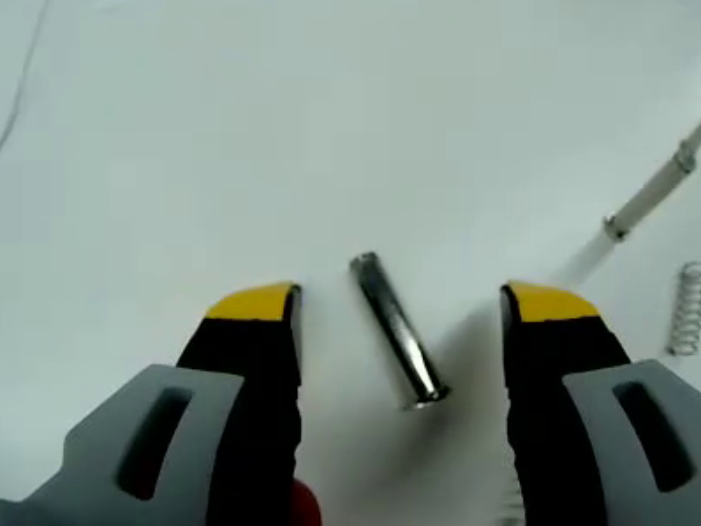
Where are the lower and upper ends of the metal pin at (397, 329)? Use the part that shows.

(436, 401) and (360, 255)

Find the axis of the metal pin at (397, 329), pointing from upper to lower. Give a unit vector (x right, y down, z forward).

[0.38, 0.87, -0.32]

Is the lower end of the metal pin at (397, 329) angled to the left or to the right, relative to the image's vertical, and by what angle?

right by 28°

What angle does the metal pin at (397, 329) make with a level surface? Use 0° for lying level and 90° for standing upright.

1°

